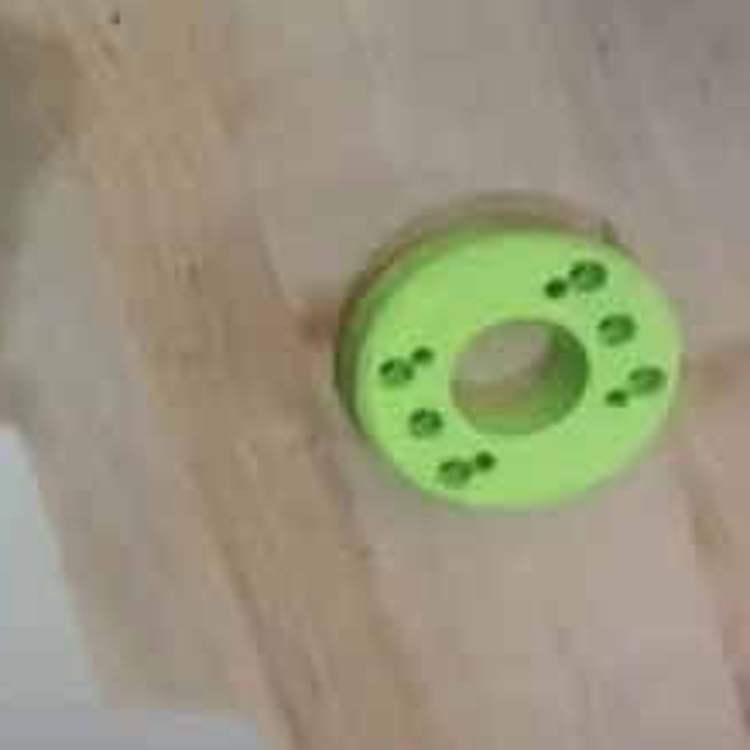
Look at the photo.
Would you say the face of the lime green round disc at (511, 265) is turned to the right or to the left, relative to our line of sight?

To the right.

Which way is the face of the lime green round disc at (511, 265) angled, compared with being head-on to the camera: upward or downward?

Downward.

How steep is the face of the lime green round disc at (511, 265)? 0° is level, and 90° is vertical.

1 degree.

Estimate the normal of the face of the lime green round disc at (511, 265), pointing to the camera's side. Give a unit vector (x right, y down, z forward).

[0.35, 0.36, -0.86]

